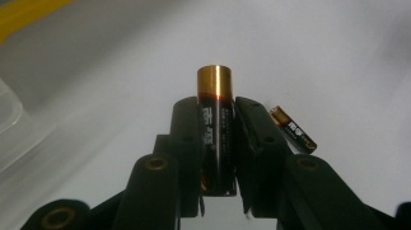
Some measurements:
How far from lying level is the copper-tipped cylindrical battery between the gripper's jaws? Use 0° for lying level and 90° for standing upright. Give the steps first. Ends: upper [215, 65]; lower [218, 195]
Axis, lower to upper (right, down, forward): (-0.02, -1.00, 0.09)
Up: (0.33, -0.27, -0.90)
Result: 11 degrees
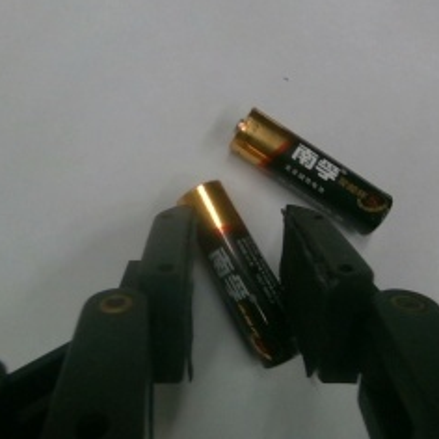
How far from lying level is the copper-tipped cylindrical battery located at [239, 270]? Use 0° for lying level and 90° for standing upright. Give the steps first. Ends: upper [200, 184]; lower [281, 363]
Axis, lower to upper (right, down, forward): (-0.40, -0.89, 0.22)
Up: (0.23, -0.30, -0.93)
Result: 2 degrees
